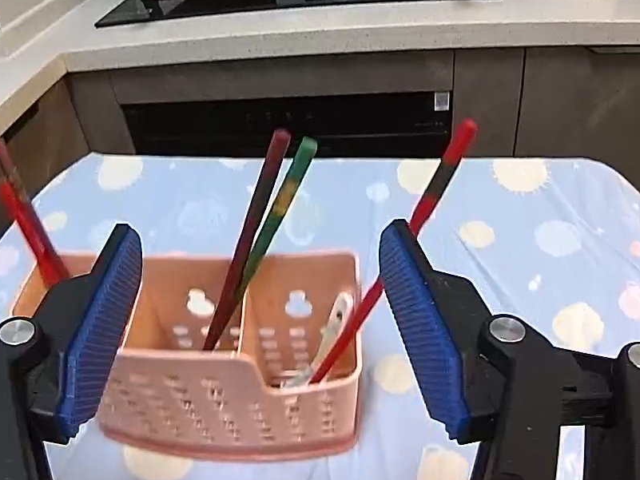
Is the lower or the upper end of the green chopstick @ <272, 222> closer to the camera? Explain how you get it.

Ends: upper <312, 138>; lower <232, 305>
Axis, lower to upper (right, down, forward): [0.40, -0.73, -0.55]
Result: the upper end

